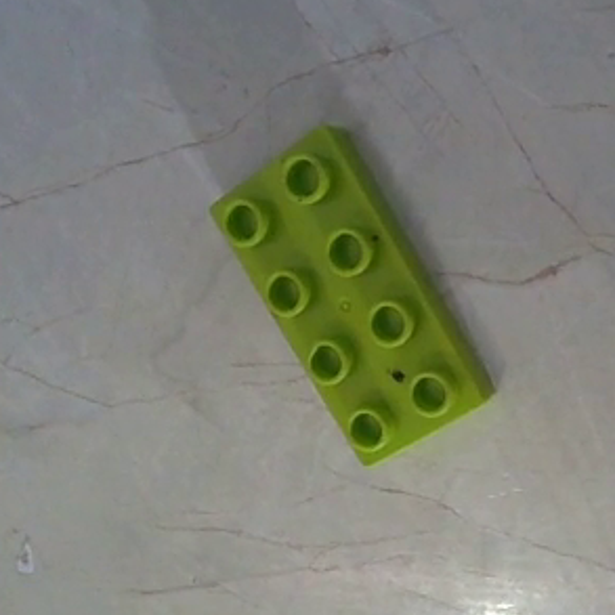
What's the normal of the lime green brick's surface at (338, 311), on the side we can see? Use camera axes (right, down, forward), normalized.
x=-0.40, y=0.10, z=-0.91
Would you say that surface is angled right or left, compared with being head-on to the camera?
left
